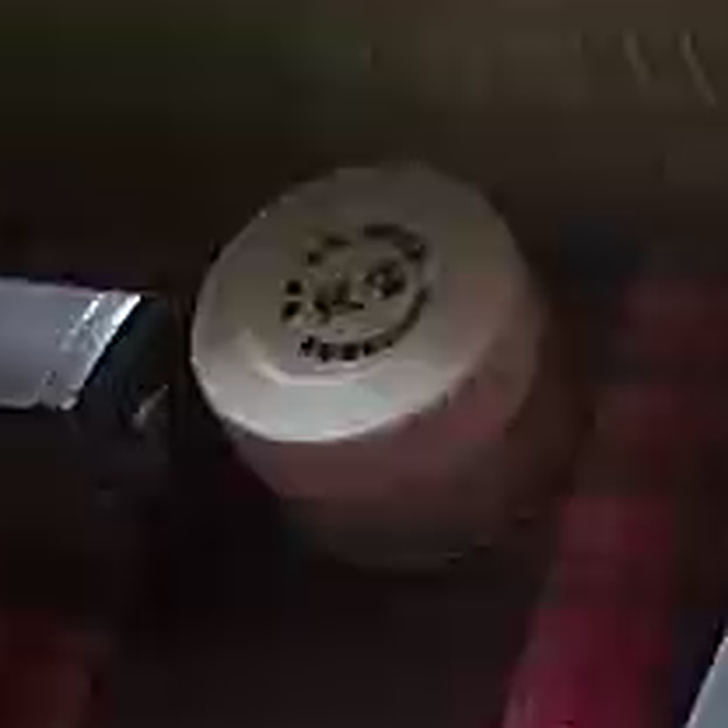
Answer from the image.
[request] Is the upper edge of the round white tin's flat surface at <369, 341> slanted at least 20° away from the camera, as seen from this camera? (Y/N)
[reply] Y
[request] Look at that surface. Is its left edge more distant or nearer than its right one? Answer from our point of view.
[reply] more distant
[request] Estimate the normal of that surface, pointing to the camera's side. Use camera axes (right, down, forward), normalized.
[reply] (-0.32, -0.58, -0.75)
